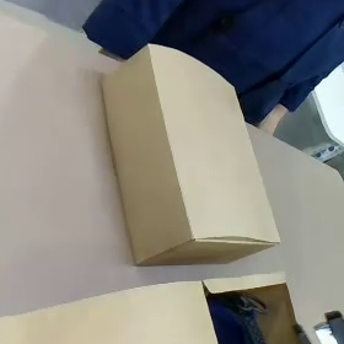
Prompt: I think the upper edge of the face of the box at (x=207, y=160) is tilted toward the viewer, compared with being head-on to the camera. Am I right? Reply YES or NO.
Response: NO

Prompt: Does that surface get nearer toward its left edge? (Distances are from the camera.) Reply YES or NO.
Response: YES

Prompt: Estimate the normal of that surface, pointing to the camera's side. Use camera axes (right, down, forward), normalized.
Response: x=0.70, y=-0.40, z=-0.60

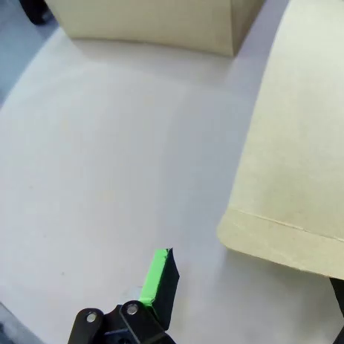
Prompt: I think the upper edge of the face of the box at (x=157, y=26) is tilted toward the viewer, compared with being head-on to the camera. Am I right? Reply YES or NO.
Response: YES

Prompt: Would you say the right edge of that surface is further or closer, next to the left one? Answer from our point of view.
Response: closer

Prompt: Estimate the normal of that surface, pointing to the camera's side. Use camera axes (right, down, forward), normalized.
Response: x=-0.38, y=0.90, z=-0.20

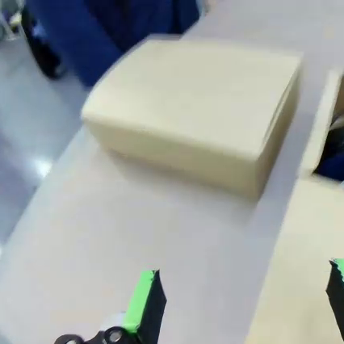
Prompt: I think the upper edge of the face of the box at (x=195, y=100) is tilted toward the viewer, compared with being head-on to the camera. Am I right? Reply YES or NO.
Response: NO

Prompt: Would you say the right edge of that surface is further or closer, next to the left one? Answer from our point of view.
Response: closer

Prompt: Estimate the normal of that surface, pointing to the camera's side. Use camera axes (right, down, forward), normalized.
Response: x=-0.25, y=-0.54, z=-0.80

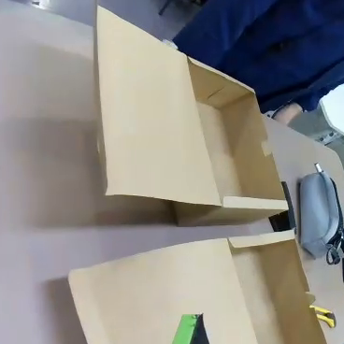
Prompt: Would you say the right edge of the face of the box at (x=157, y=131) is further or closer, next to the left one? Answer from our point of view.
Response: further

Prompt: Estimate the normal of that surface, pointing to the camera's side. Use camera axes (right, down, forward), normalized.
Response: x=0.77, y=-0.36, z=-0.52

